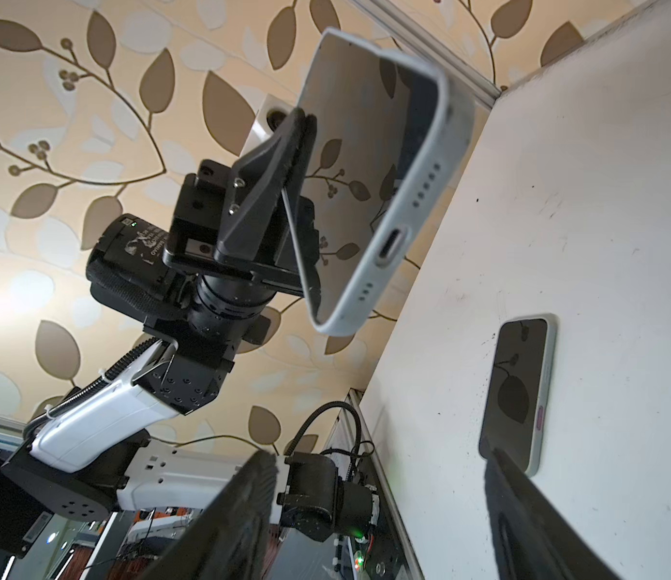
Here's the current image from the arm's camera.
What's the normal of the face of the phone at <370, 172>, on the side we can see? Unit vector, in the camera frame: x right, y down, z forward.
(-0.89, -0.21, -0.40)

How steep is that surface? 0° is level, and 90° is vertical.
16 degrees

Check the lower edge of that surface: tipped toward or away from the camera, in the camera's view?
toward the camera

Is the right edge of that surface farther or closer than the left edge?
closer

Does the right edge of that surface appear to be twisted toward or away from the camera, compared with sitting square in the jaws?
toward the camera

